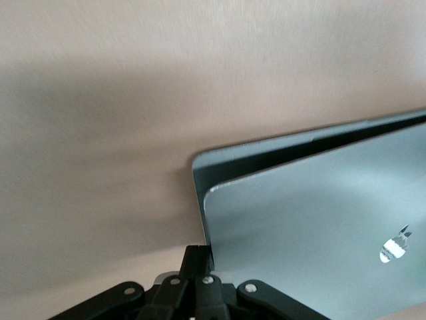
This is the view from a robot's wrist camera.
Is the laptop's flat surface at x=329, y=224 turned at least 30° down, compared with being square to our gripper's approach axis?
No

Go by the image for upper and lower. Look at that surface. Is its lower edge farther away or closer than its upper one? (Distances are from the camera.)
Farther away

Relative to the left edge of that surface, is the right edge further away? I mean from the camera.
Yes

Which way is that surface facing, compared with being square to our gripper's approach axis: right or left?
Right

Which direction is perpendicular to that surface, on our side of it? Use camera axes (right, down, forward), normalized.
(0.24, 0.41, -0.88)

